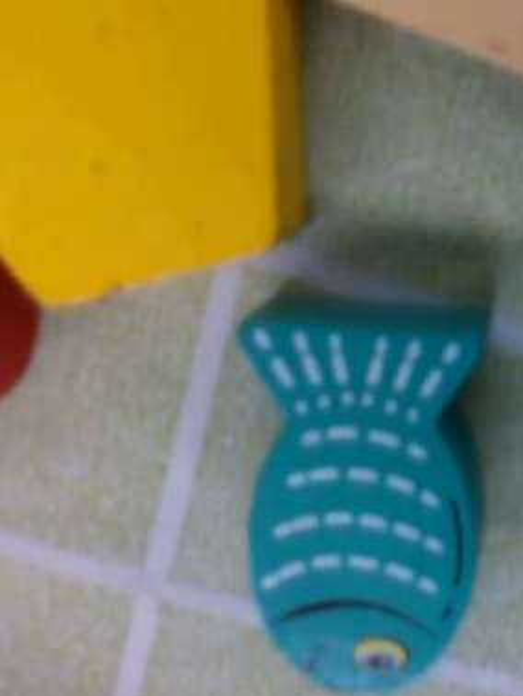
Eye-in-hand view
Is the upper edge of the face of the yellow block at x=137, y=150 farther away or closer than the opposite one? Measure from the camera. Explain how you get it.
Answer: Normal (right, down, forward): [-0.18, 0.30, -0.94]
Result: Closer
